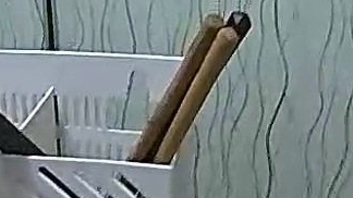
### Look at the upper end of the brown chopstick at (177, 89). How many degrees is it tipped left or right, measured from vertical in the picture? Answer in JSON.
{"direction": "right", "degrees": 28}

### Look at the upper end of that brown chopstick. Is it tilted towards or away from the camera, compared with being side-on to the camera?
towards

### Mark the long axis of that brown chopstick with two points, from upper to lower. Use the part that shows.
(216, 14) and (136, 164)

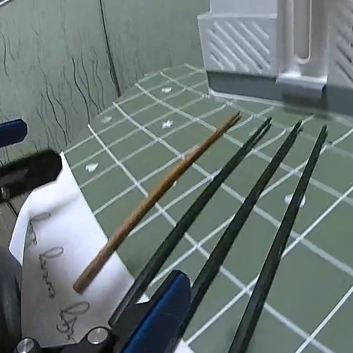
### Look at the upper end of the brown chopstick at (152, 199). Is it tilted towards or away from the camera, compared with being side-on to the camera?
away

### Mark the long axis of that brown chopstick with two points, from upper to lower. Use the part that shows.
(239, 113) and (75, 291)

